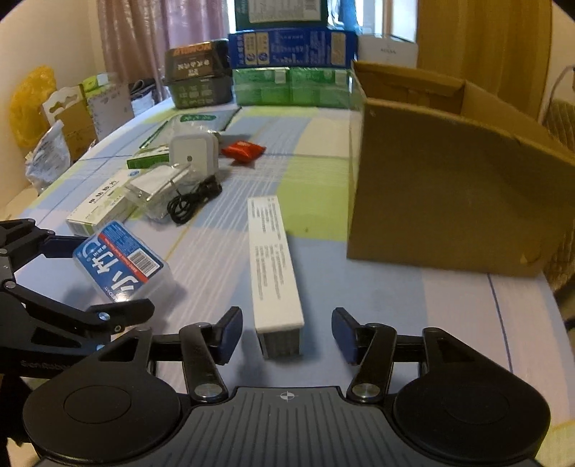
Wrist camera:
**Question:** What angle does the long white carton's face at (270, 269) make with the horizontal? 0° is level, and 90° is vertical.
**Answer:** 2°

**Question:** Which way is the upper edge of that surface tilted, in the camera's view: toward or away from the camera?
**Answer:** away

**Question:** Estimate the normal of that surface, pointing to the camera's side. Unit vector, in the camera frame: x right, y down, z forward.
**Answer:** (-0.03, -0.77, -0.64)

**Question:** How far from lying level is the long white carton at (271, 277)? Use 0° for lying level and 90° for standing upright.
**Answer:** 0°

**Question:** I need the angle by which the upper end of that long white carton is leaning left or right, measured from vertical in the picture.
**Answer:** 8° left

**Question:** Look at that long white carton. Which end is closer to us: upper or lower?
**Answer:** lower

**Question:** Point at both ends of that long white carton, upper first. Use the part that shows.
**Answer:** (261, 195) and (283, 358)

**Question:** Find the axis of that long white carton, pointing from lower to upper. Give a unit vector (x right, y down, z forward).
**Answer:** (-0.14, -0.65, 0.74)

